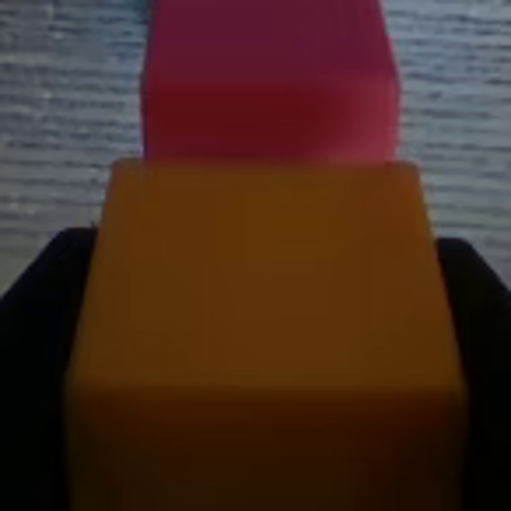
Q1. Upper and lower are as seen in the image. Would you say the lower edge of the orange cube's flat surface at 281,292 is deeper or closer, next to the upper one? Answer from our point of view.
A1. Closer.

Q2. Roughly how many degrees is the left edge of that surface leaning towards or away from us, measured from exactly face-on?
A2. 1 degree away from us.

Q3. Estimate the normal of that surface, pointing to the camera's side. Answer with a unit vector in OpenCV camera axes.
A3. [-0.03, -0.73, -0.69]

